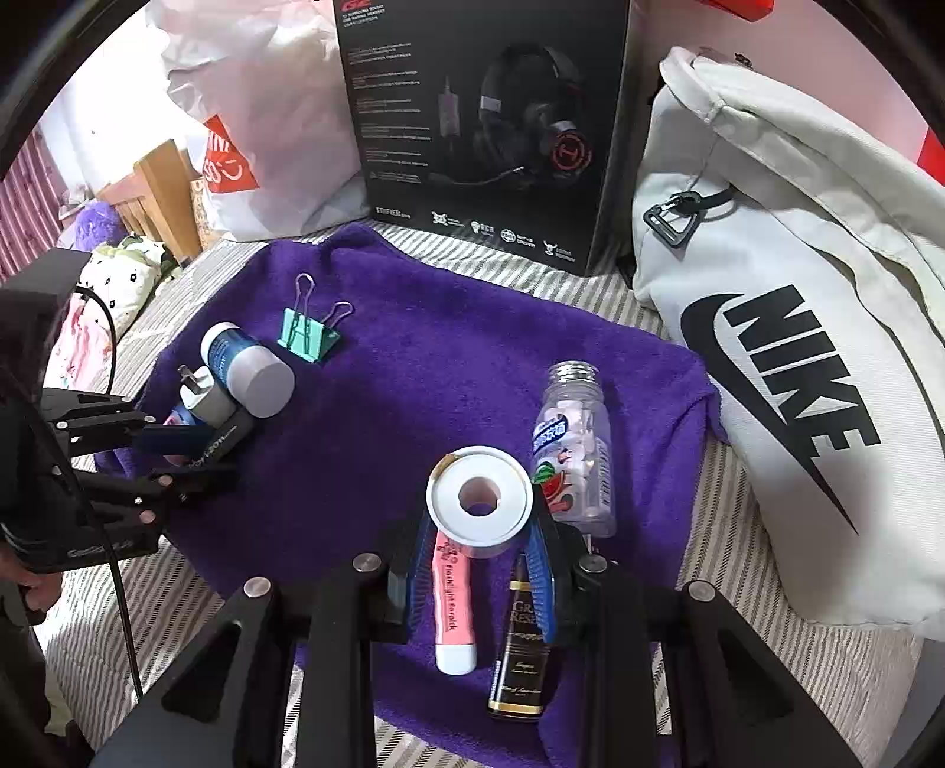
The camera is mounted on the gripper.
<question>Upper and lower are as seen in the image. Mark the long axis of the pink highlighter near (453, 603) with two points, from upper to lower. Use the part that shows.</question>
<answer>(448, 531) and (458, 674)</answer>
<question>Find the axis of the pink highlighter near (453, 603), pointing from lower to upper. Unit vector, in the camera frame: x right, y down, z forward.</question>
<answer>[-0.06, -0.83, 0.56]</answer>
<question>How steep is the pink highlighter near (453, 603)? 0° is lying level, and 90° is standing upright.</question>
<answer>1 degree.</answer>
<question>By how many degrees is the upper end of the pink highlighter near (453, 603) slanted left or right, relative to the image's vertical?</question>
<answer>4 degrees left.</answer>
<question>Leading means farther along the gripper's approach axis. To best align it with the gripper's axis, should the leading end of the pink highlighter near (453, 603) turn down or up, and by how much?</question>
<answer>Turn it 44 degrees down.</answer>
